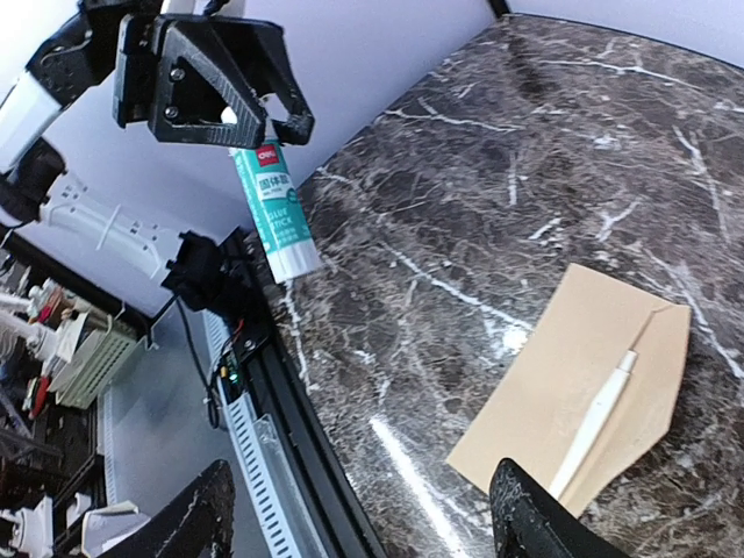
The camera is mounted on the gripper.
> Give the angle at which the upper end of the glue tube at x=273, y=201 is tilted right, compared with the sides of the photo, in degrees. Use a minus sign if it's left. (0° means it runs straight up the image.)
-20
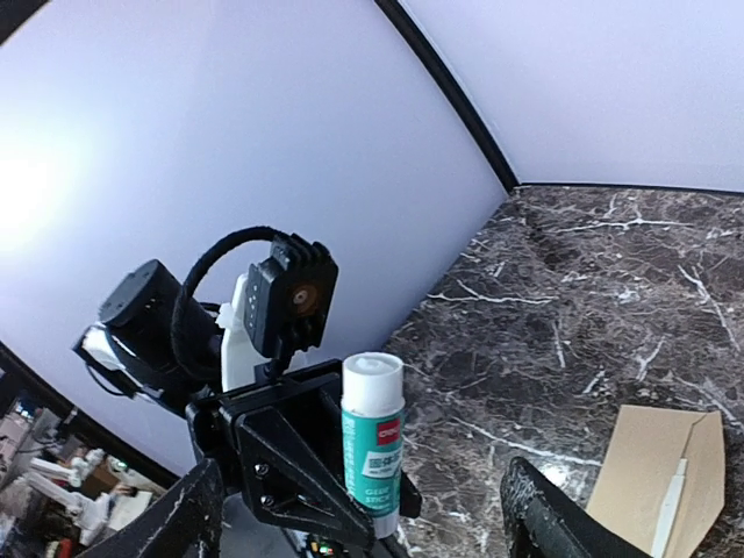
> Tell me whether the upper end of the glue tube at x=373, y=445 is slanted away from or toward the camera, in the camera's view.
toward
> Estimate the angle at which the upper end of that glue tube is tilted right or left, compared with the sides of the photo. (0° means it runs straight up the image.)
4° left
